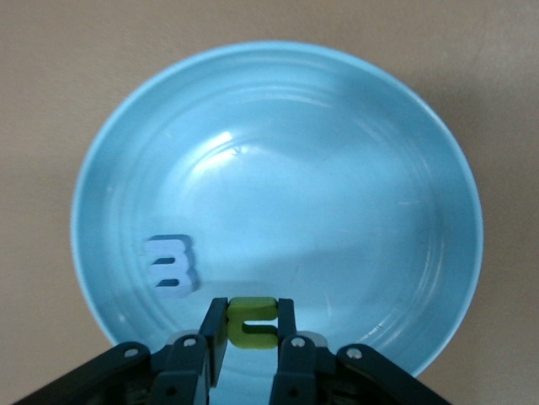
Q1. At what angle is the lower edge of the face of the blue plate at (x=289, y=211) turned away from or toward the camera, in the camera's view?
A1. Away from the camera by 16 degrees.

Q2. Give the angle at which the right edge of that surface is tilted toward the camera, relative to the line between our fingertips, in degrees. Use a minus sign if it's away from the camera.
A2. 3

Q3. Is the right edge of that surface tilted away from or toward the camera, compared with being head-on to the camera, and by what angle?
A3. 0 degrees.

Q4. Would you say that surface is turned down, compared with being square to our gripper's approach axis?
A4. Yes.

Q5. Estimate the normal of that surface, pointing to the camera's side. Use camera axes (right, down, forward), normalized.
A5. (-0.06, 0.25, -0.97)

